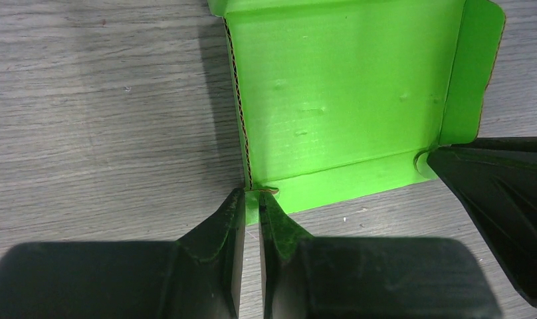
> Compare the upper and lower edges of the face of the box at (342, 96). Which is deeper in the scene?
The lower edge.
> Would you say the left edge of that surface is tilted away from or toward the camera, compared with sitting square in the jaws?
Toward the camera.
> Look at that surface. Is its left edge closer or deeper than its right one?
Closer.
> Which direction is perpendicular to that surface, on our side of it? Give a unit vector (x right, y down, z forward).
(0.26, 0.38, -0.89)
